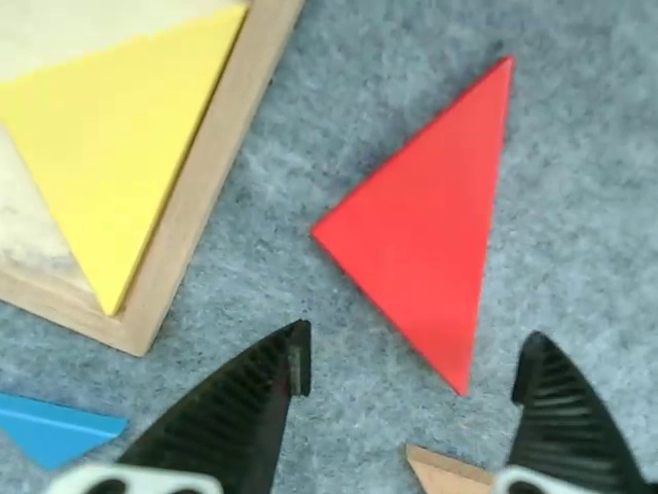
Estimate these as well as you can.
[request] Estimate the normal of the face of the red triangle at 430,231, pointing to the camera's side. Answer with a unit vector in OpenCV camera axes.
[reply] [-0.07, 0.30, -0.95]
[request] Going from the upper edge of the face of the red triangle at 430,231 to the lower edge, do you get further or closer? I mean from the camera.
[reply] Further.
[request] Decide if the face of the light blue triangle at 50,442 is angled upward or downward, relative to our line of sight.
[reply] Downward.
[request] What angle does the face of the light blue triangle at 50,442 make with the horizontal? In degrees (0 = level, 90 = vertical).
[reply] 3°.
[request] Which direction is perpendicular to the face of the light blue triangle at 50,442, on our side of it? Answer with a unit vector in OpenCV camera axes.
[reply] [0.00, 0.35, -0.94]
